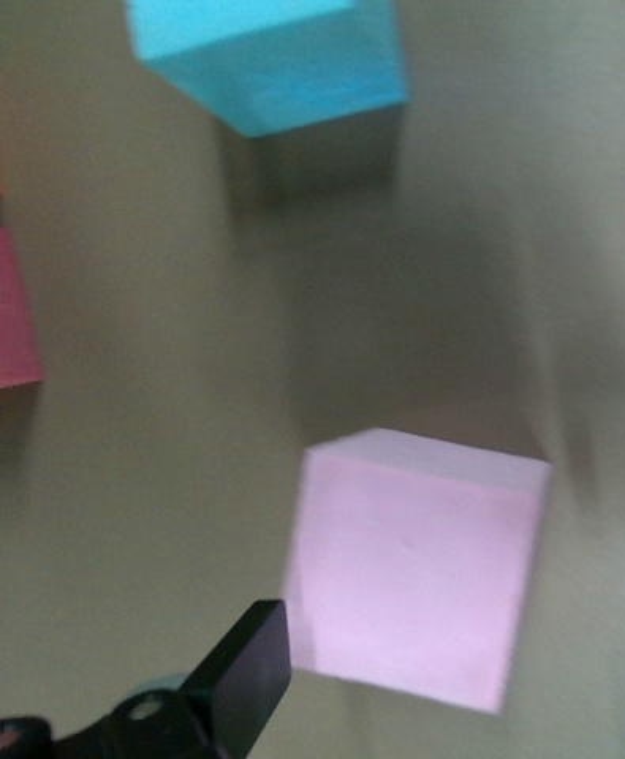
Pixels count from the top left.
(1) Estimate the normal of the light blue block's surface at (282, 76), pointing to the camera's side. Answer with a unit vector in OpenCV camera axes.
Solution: (0.19, 0.98, -0.04)
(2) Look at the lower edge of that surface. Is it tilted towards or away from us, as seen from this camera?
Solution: Away.
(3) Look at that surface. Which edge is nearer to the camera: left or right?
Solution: Left.
